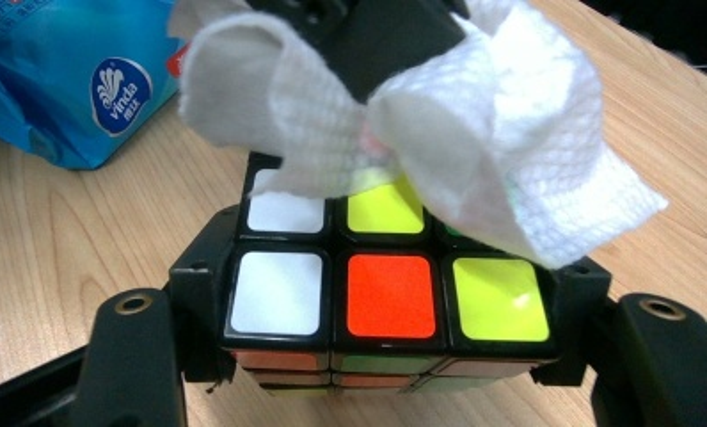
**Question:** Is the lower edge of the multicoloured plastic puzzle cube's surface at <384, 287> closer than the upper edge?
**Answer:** Yep.

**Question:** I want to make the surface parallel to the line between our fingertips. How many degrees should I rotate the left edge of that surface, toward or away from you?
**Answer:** 0 deg.

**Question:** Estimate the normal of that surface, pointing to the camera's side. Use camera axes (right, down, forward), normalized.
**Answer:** x=0.07, y=-0.49, z=-0.87

